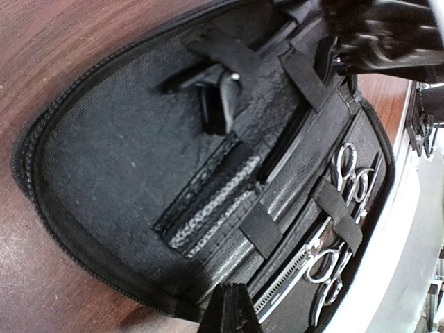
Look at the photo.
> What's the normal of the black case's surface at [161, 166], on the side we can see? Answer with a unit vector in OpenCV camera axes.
(0.45, 0.02, -0.89)
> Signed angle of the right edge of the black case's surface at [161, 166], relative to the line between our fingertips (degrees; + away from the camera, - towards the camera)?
29
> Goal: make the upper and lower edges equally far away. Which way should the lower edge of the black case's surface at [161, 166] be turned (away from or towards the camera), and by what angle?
turn it 1° towards the camera
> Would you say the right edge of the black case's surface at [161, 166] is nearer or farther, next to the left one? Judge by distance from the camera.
farther
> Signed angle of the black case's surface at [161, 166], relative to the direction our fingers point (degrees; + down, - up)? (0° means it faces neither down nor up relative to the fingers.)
-21
